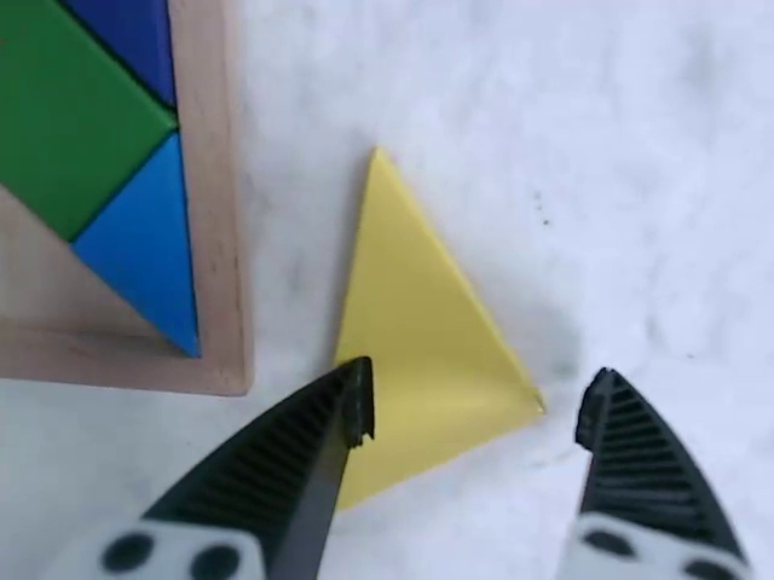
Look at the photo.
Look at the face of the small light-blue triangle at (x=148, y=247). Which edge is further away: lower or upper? the lower edge
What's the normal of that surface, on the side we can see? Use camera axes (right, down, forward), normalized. (-0.03, 0.38, -0.92)
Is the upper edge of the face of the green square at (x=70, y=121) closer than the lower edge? yes
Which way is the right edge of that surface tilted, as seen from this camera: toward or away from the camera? toward the camera
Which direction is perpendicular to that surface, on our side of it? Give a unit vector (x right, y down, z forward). (-0.09, 0.37, -0.93)
